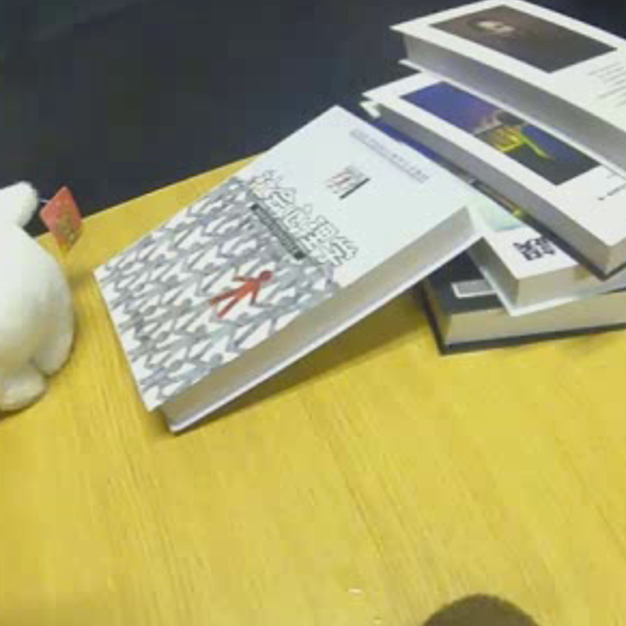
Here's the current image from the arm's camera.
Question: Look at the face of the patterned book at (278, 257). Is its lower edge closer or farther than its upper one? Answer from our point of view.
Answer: closer

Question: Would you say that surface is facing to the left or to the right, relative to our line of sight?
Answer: left

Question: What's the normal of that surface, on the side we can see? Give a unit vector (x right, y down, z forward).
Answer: [-0.37, -0.59, -0.72]

